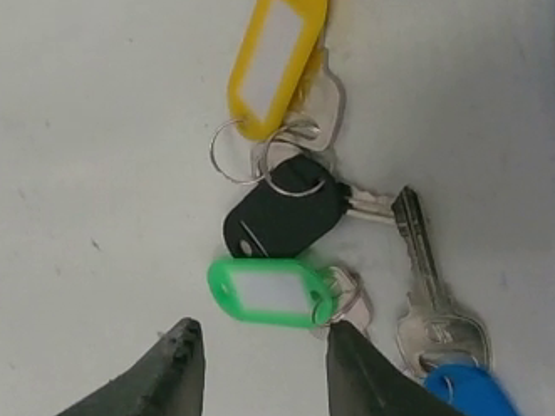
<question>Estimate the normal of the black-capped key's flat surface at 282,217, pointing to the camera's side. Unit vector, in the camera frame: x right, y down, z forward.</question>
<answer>(-0.59, 0.38, -0.71)</answer>
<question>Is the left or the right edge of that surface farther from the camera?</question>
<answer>left</answer>
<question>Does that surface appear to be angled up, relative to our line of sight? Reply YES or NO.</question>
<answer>NO</answer>
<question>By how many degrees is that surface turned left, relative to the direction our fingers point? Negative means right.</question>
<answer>38</answer>
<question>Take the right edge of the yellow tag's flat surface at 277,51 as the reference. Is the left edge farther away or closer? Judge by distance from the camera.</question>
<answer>farther away</answer>
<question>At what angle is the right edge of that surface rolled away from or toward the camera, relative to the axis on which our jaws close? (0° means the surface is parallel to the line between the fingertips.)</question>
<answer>45 degrees toward</answer>
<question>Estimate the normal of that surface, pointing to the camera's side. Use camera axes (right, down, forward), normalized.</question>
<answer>(-0.71, 0.19, -0.68)</answer>
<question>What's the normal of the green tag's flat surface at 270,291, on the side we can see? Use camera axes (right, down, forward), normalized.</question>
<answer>(-0.60, 0.38, -0.70)</answer>
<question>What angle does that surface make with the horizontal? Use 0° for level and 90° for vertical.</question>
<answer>6 degrees</answer>
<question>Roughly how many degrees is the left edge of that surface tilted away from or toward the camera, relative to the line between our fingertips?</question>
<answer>37 degrees away</answer>
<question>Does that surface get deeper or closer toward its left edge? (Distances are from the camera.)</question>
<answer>deeper</answer>
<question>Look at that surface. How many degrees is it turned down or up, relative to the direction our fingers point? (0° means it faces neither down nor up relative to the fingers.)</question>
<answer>17 degrees up</answer>
